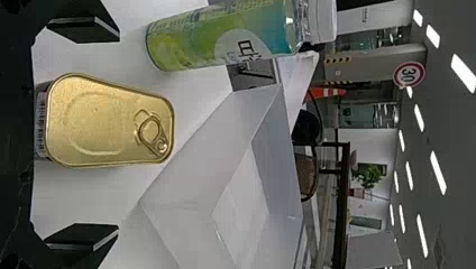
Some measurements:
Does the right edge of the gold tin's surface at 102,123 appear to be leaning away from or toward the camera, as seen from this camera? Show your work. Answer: Normal (right, down, forward): (0.89, 0.01, -0.45)
Result: Away from the camera
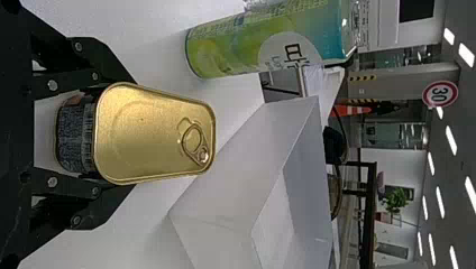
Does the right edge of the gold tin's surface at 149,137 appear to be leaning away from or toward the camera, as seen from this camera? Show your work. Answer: Normal (right, down, forward): (0.82, -0.02, -0.57)
Result: Away from the camera
